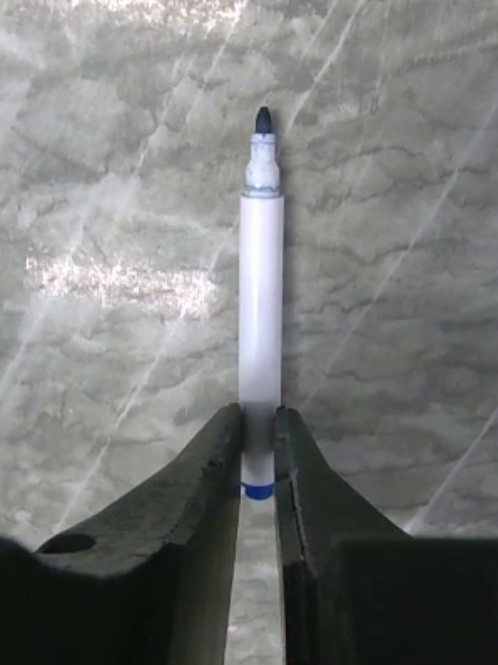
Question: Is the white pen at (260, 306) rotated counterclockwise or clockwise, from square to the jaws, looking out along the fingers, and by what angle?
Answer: 2° clockwise

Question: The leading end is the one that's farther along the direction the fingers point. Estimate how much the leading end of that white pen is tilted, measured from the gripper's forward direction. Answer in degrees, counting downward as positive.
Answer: -60

